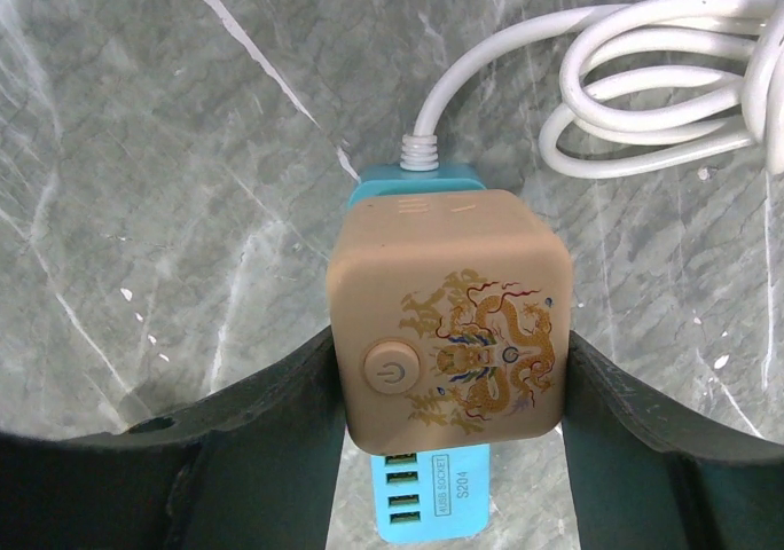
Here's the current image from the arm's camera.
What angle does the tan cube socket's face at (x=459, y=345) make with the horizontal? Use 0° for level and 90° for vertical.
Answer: 2 degrees.
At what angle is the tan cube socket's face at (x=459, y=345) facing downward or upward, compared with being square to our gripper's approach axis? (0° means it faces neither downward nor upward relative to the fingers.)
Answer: 32 degrees up.
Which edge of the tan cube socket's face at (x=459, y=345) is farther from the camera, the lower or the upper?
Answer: Lower.
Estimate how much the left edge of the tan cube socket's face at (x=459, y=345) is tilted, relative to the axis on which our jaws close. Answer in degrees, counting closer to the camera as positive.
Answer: 8
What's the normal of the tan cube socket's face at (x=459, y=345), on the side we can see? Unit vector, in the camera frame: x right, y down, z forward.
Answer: x=-0.04, y=0.32, z=-0.95
